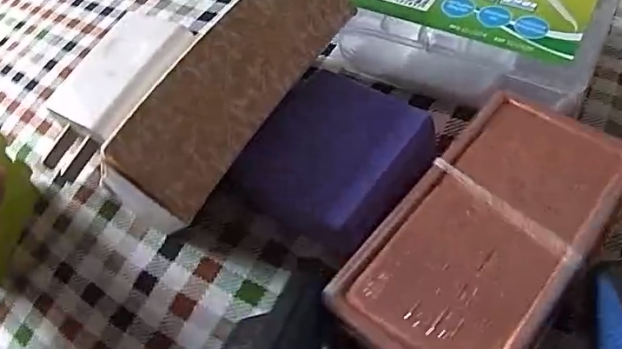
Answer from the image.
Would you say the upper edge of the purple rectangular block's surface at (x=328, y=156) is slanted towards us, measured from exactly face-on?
No
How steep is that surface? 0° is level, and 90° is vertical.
1 degree
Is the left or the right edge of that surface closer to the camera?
Right
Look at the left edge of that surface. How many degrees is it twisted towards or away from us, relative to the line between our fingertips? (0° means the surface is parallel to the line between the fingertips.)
1 degree towards
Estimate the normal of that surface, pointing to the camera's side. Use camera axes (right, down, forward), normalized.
(-0.20, -0.56, -0.80)
